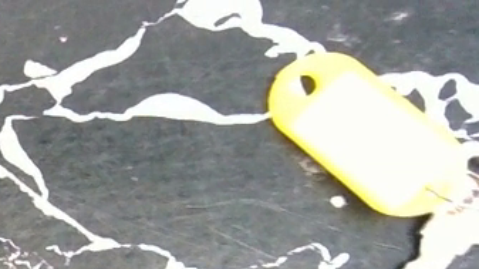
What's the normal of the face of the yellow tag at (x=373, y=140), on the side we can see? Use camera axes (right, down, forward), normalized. (0.33, -0.31, -0.89)
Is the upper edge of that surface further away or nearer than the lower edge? Further away.
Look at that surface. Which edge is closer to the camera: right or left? Left.
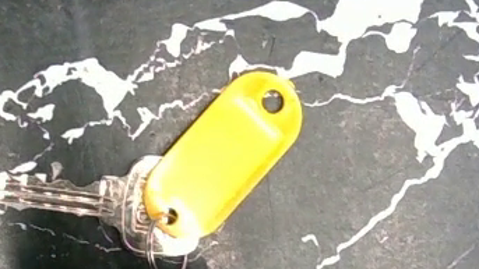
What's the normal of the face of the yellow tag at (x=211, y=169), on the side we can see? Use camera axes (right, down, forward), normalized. (0.16, -0.01, -0.99)
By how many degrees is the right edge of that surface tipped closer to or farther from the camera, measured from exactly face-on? 7° farther.
